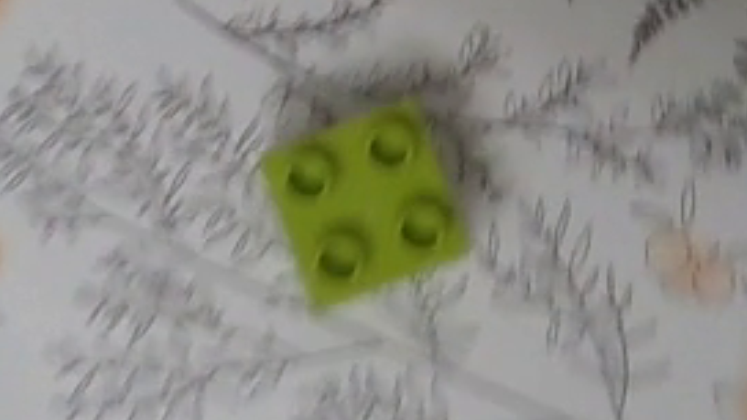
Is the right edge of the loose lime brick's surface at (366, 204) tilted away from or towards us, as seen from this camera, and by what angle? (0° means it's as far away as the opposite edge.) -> 0°
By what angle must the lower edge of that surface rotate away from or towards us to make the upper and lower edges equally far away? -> turn it 2° towards us
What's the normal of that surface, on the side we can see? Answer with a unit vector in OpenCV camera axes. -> [0.00, 0.03, -1.00]
